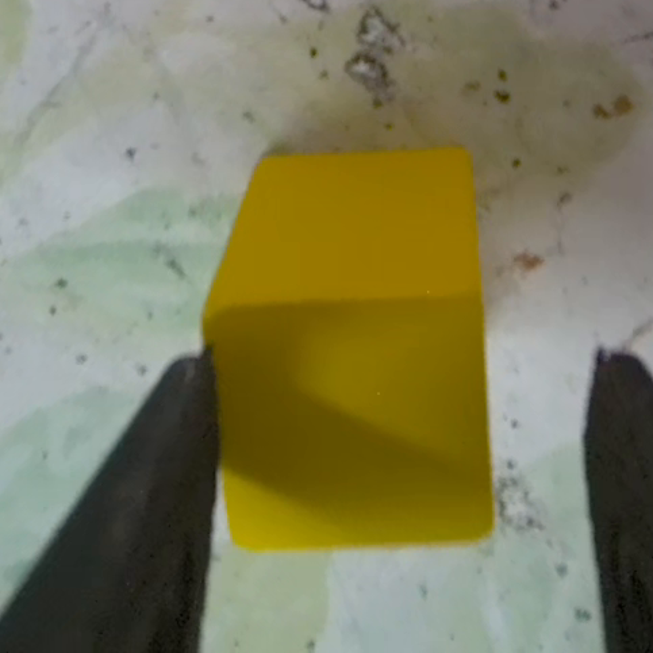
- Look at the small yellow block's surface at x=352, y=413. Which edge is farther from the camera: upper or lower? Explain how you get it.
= Normal (right, down, forward): [-0.08, 0.54, -0.84]
Result: the lower edge
